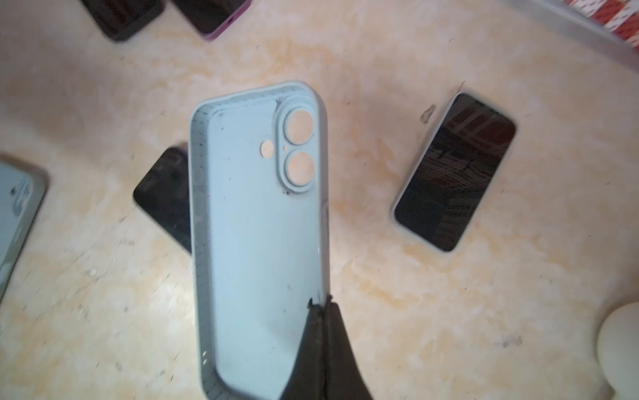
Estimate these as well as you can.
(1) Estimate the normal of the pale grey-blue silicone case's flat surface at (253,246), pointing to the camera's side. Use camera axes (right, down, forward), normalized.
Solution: x=-0.34, y=0.08, z=-0.94
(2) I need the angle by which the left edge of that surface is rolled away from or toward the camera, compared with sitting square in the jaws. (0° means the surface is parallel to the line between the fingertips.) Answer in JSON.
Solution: {"direction": "away", "degrees": 19}
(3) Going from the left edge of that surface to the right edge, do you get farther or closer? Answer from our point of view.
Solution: closer
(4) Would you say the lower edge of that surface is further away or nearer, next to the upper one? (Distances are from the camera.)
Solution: further away
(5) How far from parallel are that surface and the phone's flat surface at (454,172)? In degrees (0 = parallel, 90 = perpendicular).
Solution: 19 degrees
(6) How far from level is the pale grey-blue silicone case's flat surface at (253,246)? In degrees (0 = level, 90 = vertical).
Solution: 20 degrees
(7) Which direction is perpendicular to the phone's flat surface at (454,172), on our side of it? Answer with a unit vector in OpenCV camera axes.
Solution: x=-0.04, y=-0.04, z=-1.00
